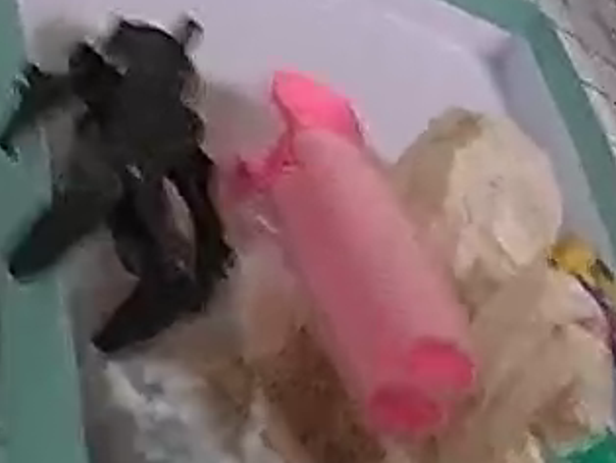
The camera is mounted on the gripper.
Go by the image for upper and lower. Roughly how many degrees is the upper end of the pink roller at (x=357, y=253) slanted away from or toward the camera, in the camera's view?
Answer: 54° away from the camera
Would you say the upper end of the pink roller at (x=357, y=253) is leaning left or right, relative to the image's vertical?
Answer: left
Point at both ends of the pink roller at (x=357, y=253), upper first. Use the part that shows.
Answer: (x=271, y=77) and (x=430, y=434)
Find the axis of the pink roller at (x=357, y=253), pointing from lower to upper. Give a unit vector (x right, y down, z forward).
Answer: x=-0.24, y=-0.54, z=0.81
